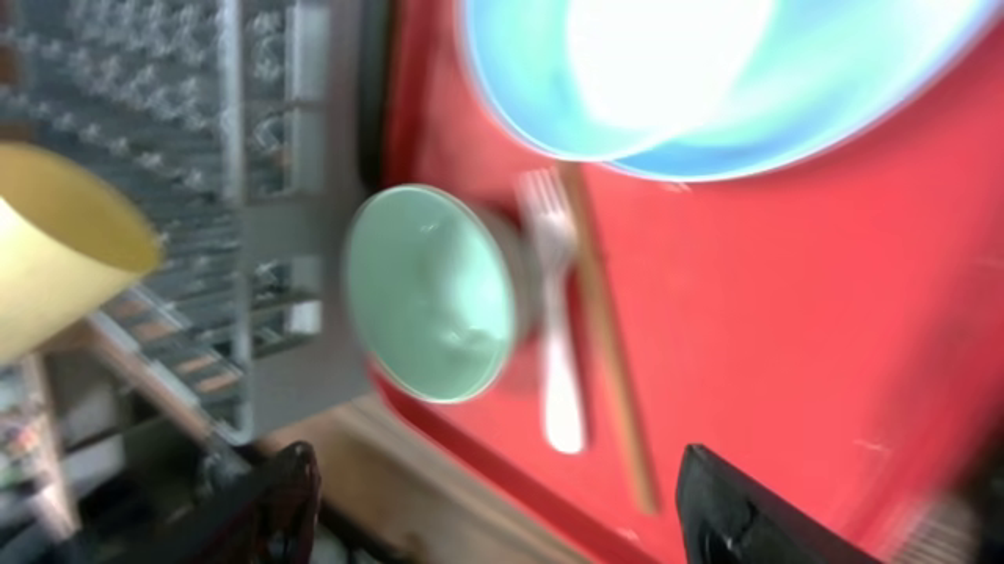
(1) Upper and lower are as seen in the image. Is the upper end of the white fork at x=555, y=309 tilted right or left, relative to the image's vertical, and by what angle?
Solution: 4° left.
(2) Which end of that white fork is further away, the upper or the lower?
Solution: Lower.
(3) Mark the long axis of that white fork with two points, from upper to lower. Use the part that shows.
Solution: x=546, y=169 and x=565, y=453
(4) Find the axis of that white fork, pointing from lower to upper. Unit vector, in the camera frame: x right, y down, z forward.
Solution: x=-0.08, y=-0.98, z=-0.19
